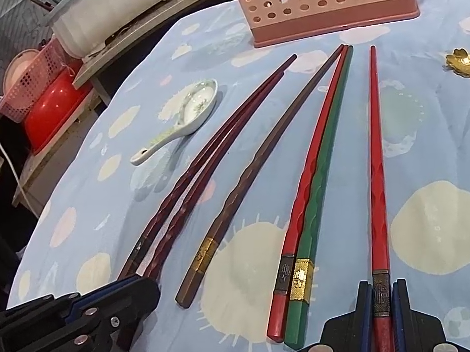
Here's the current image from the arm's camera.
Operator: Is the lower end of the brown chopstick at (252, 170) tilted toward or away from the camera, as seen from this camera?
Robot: Toward.
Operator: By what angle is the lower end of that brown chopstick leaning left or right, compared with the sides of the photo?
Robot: 32° left.
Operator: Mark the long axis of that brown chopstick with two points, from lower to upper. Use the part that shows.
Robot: (181, 306) and (343, 45)
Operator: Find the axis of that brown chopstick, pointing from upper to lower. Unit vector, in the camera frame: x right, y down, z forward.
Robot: (-0.50, 0.76, -0.41)
